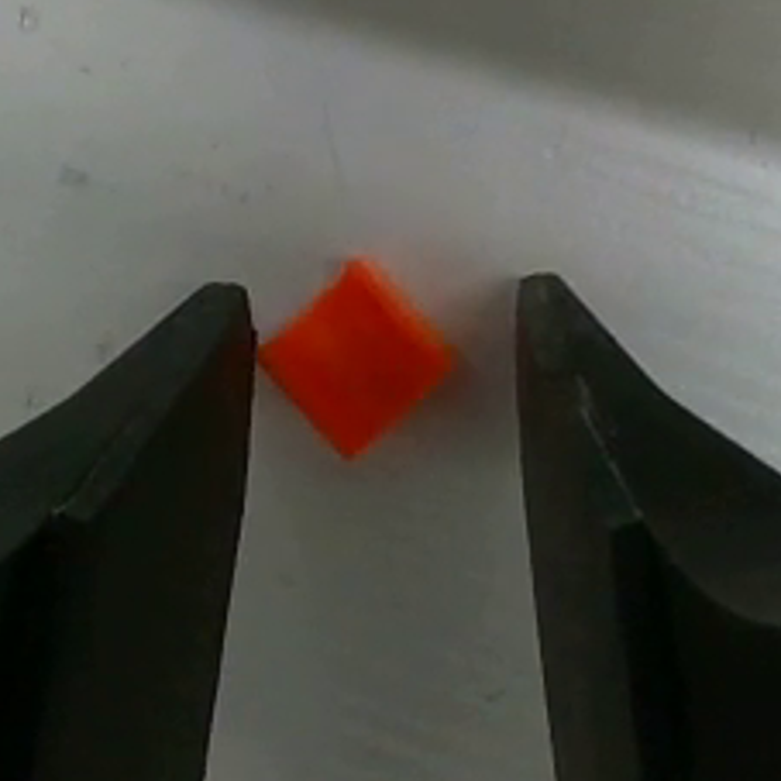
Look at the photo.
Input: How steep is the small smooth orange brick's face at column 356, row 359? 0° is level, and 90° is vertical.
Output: 2°
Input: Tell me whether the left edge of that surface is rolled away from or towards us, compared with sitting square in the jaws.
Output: Away from us
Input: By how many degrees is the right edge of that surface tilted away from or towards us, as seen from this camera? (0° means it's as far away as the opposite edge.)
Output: Towards us by 12°
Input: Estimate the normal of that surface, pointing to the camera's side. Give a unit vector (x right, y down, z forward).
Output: (-0.18, 0.08, -0.98)
